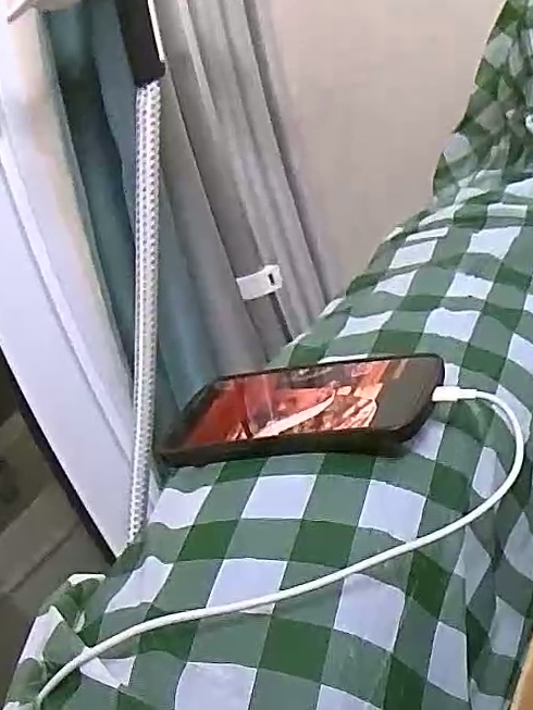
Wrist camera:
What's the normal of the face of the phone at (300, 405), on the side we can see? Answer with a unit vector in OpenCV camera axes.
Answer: x=-0.30, y=-0.86, z=-0.41
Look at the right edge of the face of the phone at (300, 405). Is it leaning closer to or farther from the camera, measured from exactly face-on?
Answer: closer
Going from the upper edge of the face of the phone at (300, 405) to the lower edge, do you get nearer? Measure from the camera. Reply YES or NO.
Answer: YES
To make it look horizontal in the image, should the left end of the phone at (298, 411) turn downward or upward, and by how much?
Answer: turn it 4 deg up
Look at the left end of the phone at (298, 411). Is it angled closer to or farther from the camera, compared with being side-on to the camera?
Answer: farther
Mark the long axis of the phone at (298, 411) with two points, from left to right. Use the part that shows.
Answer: (155, 425) and (443, 405)
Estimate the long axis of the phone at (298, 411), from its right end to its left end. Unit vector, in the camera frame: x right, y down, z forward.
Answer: x=-0.86, y=0.05, z=0.52
